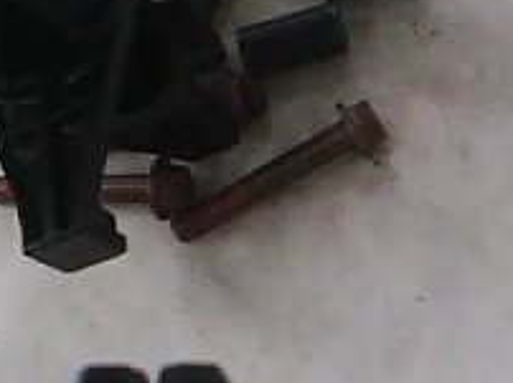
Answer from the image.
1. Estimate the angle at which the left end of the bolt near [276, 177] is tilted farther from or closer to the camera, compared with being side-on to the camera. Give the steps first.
Ends: left [176, 235]; right [378, 119]
Axis, right to left (right, down, forward): [-0.86, 0.49, 0.13]
Result: 6° farther
